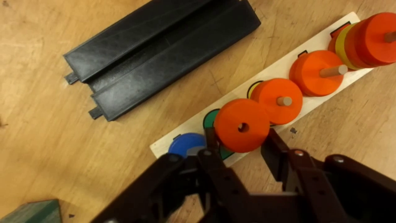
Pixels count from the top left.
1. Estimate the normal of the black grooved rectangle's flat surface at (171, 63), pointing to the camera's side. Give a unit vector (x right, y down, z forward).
x=0.08, y=0.02, z=-1.00
